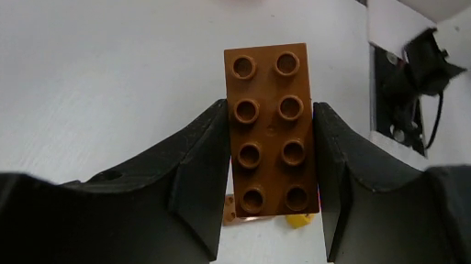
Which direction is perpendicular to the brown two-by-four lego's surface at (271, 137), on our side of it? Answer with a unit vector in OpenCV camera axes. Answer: [-0.19, 0.09, -0.98]
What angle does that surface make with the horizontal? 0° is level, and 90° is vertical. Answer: 45°
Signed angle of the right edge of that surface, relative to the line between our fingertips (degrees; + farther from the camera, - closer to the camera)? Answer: -3
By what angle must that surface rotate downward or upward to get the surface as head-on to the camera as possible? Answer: Turn it 6° upward
